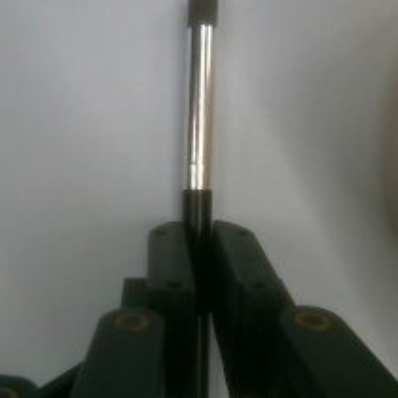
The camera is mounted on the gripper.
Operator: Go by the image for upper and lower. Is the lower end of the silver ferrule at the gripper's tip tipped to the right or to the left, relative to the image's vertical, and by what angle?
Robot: left by 1 deg
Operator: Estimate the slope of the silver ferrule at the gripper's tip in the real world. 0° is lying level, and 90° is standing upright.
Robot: 0 deg
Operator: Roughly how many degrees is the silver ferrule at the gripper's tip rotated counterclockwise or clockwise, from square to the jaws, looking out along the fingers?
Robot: CW by 1 deg
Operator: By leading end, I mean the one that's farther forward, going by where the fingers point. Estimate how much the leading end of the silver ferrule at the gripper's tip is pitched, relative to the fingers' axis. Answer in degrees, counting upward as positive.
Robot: 75
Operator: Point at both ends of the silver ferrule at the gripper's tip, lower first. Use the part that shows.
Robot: (198,188) and (201,25)
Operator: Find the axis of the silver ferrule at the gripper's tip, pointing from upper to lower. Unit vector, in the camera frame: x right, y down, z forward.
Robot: [-0.02, 1.00, -0.02]
